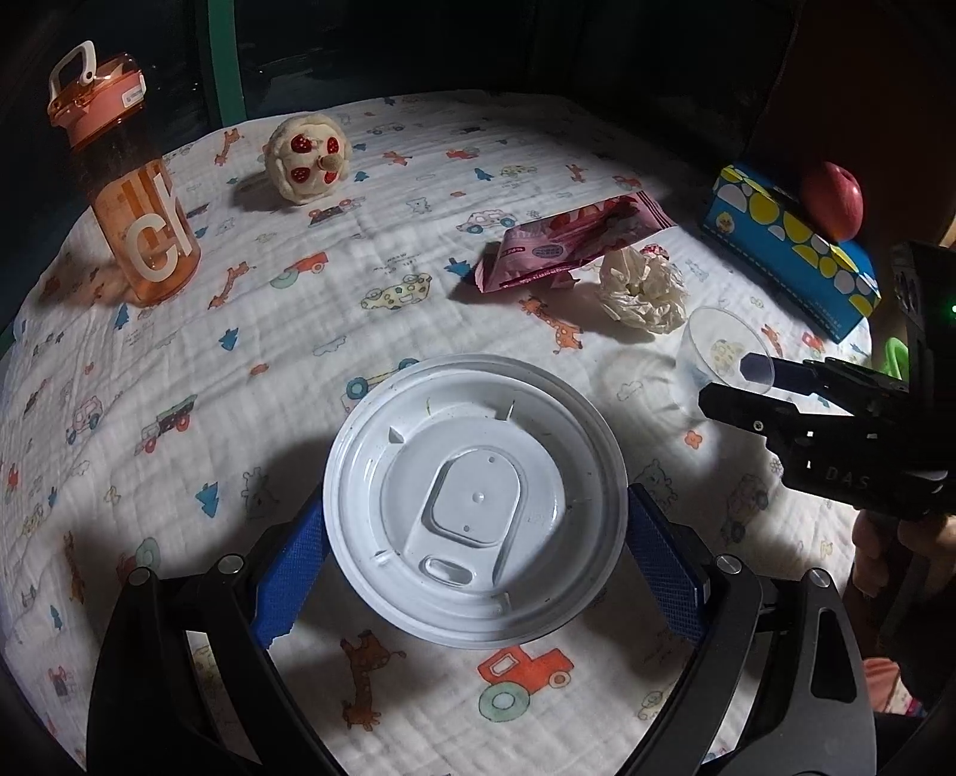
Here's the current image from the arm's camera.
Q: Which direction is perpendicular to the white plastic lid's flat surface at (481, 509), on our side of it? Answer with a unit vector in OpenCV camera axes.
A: x=0.06, y=-0.49, z=-0.87
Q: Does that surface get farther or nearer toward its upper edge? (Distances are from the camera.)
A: farther
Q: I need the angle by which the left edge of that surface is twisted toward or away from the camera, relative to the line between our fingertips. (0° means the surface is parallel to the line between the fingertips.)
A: 3 degrees toward
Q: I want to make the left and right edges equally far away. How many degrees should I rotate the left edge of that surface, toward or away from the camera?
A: turn it 4 degrees away from the camera
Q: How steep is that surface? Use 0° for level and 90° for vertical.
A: 3 degrees
